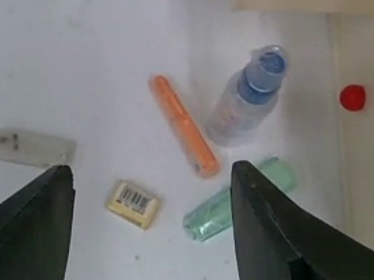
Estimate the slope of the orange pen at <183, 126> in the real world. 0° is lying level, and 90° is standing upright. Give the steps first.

Ends: upper <155, 76>; lower <212, 176>
Axis, lower to upper (right, down, forward): x=-0.48, y=-0.84, z=0.27
Up: x=0.10, y=-0.27, z=-0.96
Result: 4°.

